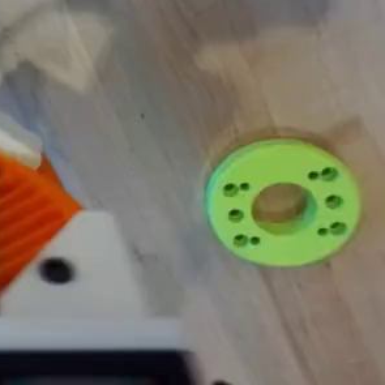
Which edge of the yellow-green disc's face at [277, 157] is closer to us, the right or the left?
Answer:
Left
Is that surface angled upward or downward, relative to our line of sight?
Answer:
Down
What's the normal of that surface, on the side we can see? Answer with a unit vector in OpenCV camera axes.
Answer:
[0.12, 0.35, -0.93]
